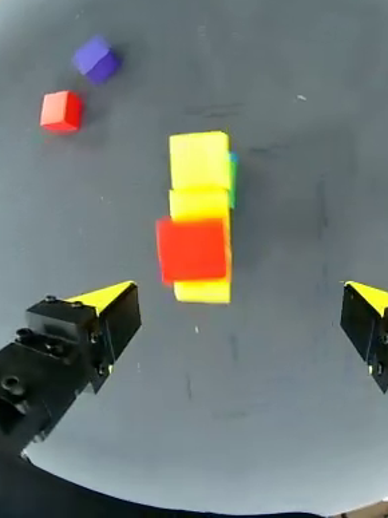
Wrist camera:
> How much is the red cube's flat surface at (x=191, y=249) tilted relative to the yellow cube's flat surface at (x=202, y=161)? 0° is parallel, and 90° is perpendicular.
1 deg
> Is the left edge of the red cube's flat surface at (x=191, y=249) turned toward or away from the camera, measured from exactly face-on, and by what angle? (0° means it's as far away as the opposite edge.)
Away by 8 deg
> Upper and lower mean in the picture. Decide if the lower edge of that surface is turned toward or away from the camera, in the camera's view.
Away
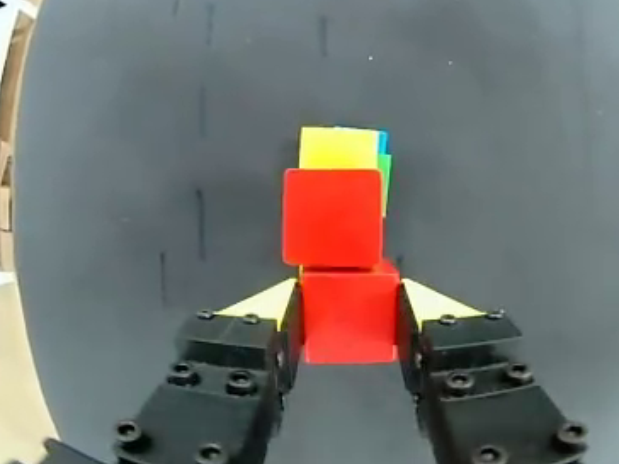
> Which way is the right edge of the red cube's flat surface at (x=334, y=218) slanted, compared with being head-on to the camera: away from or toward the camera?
Toward
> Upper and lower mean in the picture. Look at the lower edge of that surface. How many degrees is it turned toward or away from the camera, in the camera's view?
Away by 4 deg
